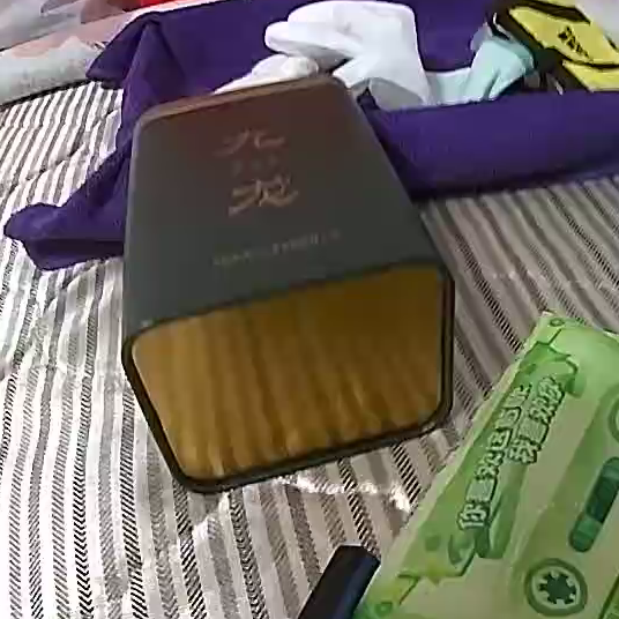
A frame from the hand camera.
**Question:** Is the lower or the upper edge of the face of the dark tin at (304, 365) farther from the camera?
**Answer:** the lower edge

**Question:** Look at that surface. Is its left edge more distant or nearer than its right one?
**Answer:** nearer

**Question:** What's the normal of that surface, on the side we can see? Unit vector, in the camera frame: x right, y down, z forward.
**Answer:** (0.20, 0.62, -0.76)

